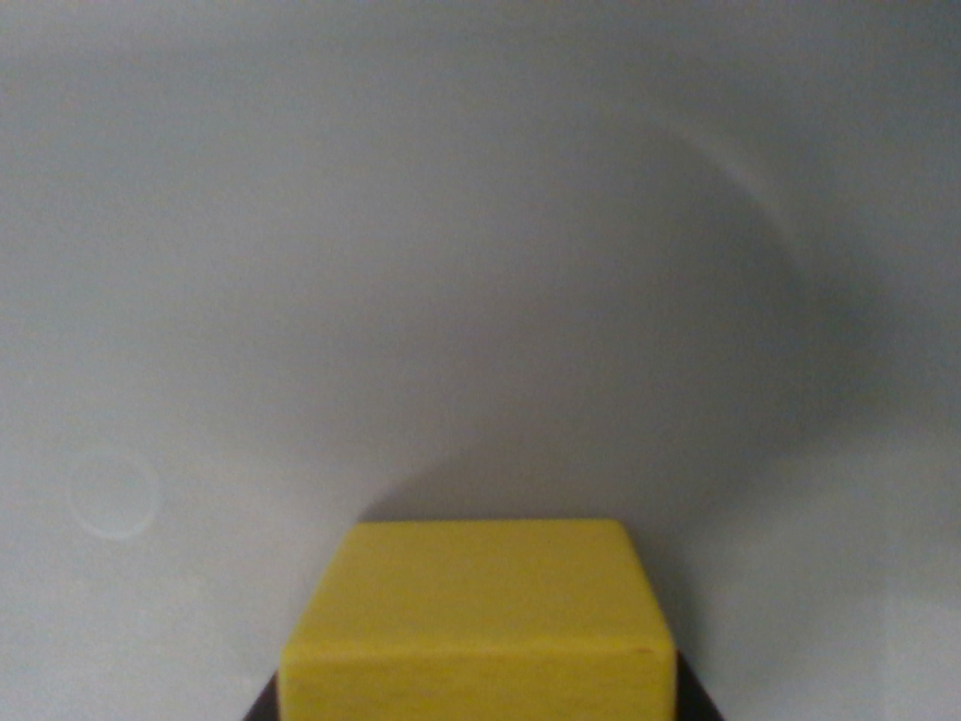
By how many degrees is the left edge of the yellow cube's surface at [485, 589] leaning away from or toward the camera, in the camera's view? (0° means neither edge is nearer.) 2° away from the camera.
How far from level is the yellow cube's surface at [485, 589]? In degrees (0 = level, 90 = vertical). 89°.
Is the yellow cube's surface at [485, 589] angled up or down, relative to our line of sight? Up.
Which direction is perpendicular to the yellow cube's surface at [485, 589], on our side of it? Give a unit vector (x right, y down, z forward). x=-0.01, y=-0.99, z=-0.14
